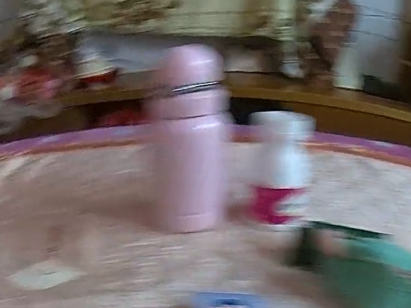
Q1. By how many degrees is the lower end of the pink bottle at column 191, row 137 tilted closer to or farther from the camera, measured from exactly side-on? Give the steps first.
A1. Ends: lower column 192, row 232; upper column 191, row 45
Axis, upper to lower (right, down, forward): x=0.00, y=0.96, z=0.28
Result: Farther from the camera by 15 deg.

